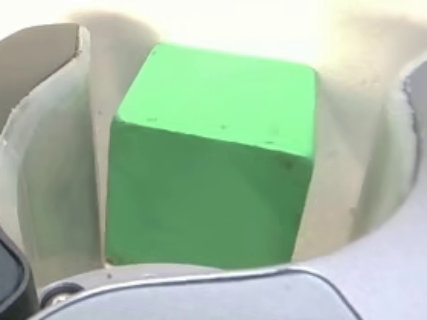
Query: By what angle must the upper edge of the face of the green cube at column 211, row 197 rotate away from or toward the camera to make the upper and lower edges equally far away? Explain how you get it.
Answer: Normal (right, down, forward): x=-0.14, y=0.54, z=-0.83
Result: turn it away from the camera by 36°
